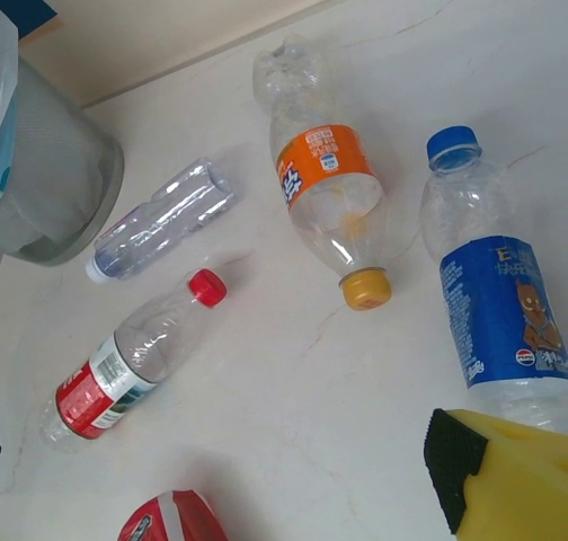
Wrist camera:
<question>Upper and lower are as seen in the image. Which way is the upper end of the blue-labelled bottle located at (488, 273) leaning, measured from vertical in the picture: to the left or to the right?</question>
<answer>Left.</answer>
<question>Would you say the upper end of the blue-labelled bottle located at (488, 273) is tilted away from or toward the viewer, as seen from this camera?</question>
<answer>Away.</answer>
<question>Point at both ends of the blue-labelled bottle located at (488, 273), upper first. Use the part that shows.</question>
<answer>(445, 128) and (535, 433)</answer>
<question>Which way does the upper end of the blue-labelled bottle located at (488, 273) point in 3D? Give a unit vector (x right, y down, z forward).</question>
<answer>x=-0.03, y=-0.87, z=0.49</answer>
